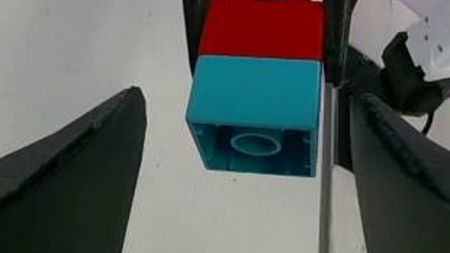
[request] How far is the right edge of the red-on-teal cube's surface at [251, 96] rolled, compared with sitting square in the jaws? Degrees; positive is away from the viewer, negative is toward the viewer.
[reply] -2
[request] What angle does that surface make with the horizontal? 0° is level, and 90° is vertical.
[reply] 41 degrees.
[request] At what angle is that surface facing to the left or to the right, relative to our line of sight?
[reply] 3 degrees left.
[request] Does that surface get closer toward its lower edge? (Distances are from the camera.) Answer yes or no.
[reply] Yes.
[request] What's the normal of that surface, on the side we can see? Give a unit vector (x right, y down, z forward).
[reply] x=-0.09, y=-0.48, z=-0.87
